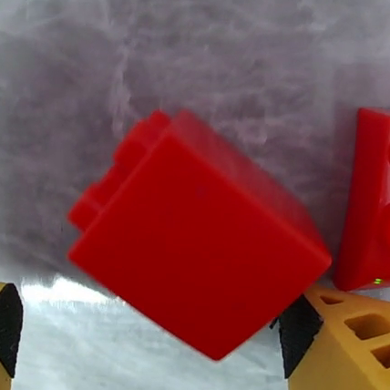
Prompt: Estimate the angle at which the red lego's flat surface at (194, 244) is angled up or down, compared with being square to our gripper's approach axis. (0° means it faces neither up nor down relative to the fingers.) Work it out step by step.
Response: Normal (right, down, forward): [-0.07, 0.33, -0.94]
Fingers: [-0.11, -0.63, 0.77]
Result: 20° up

